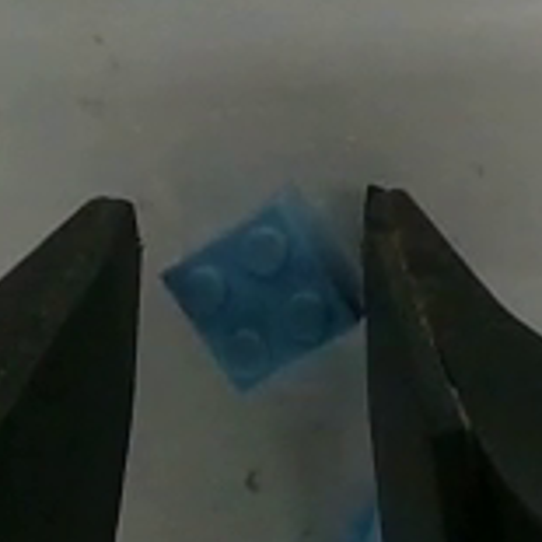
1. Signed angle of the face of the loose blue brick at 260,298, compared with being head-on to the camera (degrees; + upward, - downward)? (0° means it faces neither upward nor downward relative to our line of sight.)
-11
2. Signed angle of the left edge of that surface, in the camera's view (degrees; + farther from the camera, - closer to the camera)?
14
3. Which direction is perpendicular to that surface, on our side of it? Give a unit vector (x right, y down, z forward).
x=-0.23, y=0.16, z=-0.96
